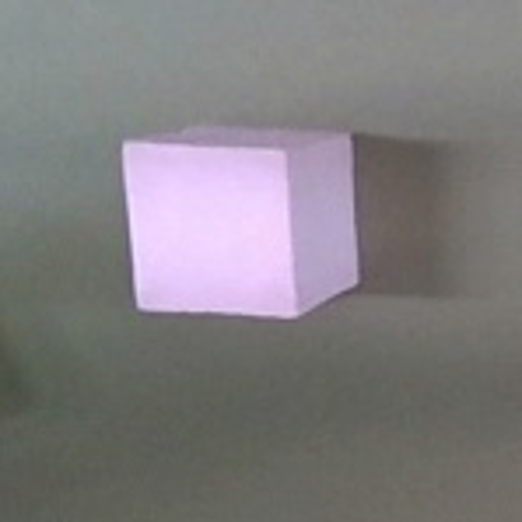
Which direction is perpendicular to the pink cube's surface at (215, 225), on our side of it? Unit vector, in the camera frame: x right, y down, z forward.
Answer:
x=-0.43, y=0.19, z=-0.88
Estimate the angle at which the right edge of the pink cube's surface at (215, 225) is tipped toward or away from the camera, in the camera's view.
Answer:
27° toward the camera.
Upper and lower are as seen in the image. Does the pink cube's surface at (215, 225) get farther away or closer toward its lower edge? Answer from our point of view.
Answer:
Farther away.
